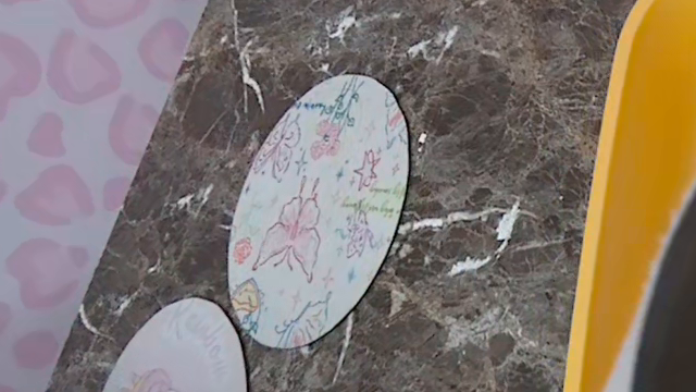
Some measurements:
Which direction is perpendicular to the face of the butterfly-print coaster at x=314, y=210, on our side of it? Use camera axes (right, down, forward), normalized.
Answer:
(-0.71, -0.30, -0.63)
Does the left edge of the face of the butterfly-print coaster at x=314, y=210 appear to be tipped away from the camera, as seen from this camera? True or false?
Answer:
true
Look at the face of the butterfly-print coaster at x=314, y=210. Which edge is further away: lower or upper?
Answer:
the upper edge
